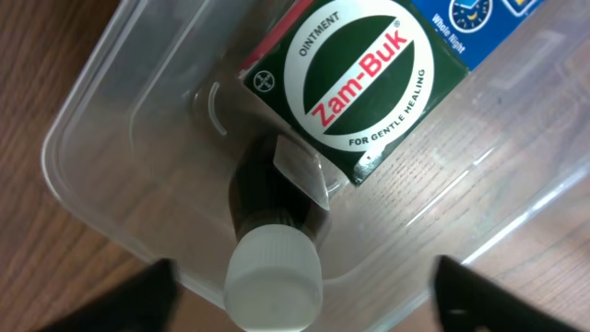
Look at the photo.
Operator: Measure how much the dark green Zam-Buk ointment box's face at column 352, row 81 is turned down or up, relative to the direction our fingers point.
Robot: 8 degrees up.
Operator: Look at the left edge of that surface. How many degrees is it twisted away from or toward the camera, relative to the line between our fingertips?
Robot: 0 degrees.
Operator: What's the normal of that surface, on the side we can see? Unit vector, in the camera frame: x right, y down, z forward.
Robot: x=0.00, y=0.31, z=-0.95
